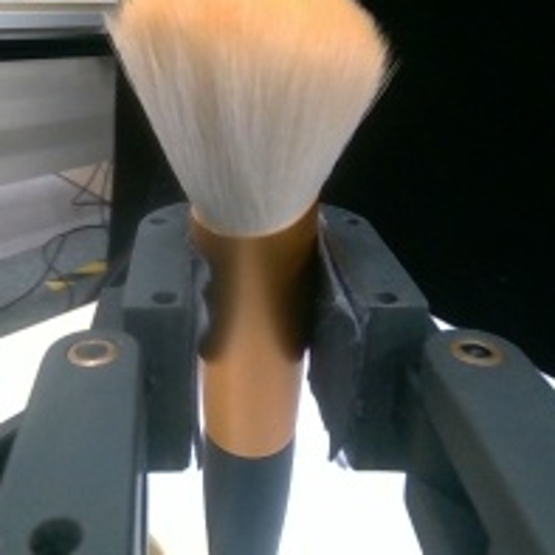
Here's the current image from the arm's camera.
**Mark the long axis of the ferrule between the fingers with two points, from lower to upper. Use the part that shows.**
[244, 457] and [273, 202]

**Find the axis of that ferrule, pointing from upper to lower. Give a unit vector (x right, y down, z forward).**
[-0.11, 0.88, 0.47]

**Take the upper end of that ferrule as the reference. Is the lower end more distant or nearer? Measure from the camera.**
More distant

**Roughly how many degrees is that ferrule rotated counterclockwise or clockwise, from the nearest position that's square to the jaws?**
Clockwise by 3°

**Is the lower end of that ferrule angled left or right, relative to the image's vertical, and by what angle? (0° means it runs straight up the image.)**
Left by 6°

